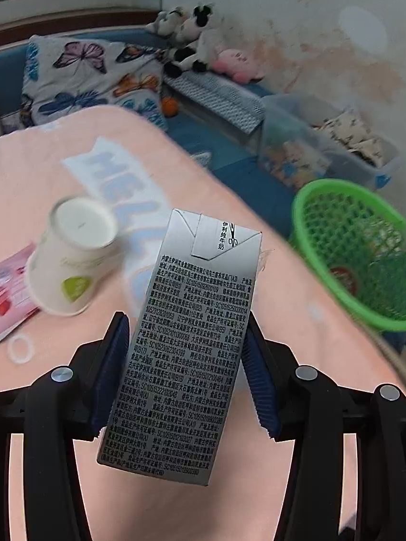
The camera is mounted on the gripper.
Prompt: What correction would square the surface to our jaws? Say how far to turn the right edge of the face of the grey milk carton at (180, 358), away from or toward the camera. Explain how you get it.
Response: Normal (right, down, forward): (0.13, -0.38, -0.92)
Line between the fingertips: (1.00, 0.00, 0.09)
Result: Turn it 3° toward the camera

